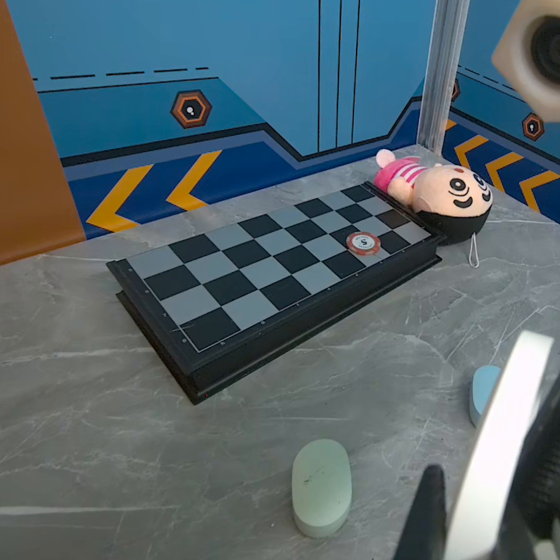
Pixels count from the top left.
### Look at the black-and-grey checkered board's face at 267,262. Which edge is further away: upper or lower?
the upper edge

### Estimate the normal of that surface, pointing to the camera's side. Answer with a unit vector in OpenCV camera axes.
x=-0.04, y=-0.76, z=-0.65

